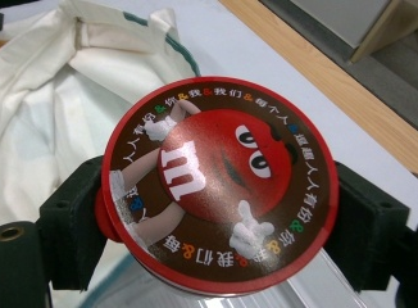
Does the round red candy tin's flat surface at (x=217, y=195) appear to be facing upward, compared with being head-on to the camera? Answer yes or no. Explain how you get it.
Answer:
Normal (right, down, forward): [0.09, -0.43, -0.90]
Result: yes
